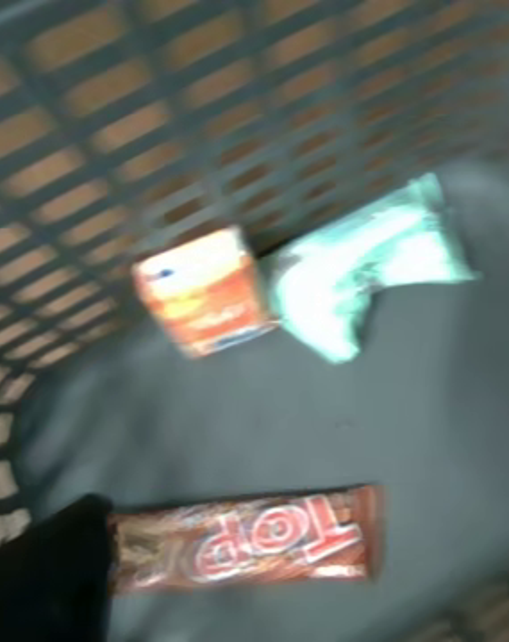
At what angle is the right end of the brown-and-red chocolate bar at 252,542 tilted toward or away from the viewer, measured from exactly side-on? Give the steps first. Ends: right 385,526; left 108,558
Axis, left to right (right, down, forward): [0.99, -0.11, -0.12]
Result: 9 deg toward.
